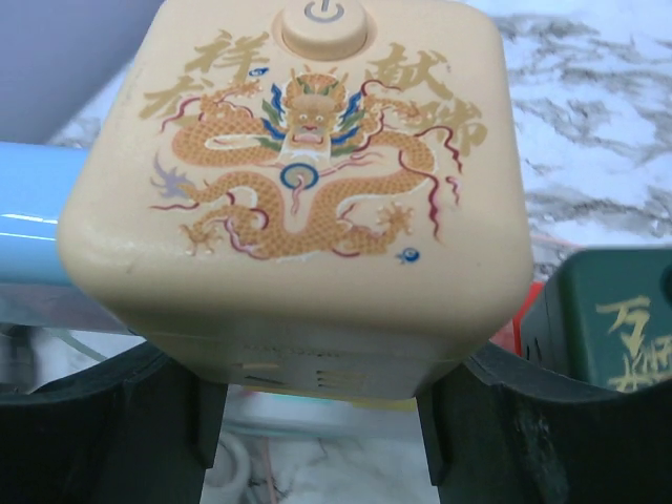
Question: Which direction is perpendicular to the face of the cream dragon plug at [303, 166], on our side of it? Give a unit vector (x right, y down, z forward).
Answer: (-0.01, -0.41, -0.91)

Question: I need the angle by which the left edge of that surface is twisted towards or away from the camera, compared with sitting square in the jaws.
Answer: 0 degrees

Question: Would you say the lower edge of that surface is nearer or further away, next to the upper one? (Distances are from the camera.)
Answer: nearer

